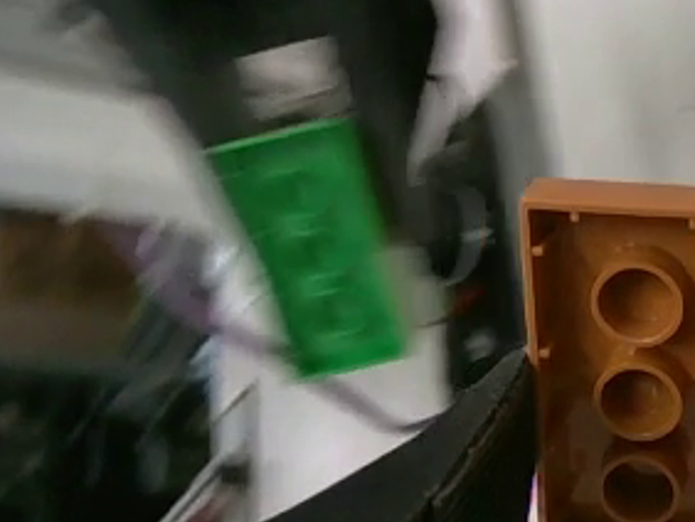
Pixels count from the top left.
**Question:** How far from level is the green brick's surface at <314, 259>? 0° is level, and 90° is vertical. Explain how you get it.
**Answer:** Normal (right, down, forward): [-0.25, 0.22, -0.95]
Up: [-0.92, -0.17, -0.36]
Result: 58°

